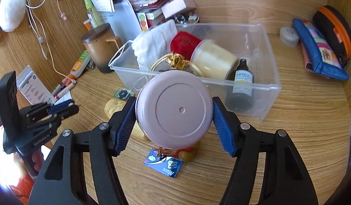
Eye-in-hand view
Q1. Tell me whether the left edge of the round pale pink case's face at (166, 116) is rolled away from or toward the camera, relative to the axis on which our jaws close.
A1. toward

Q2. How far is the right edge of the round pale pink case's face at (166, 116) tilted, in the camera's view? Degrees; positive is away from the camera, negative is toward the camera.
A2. 14

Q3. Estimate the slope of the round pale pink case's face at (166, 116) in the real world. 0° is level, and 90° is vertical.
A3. 44 degrees

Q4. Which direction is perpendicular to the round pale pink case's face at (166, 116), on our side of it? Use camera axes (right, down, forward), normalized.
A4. x=0.30, y=-0.03, z=-0.95

